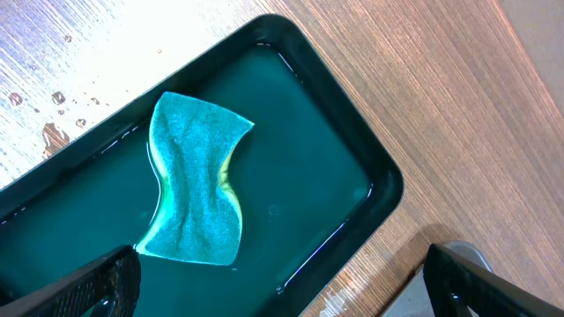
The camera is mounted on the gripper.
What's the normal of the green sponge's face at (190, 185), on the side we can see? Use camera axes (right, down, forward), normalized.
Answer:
(0.29, -0.05, -0.96)
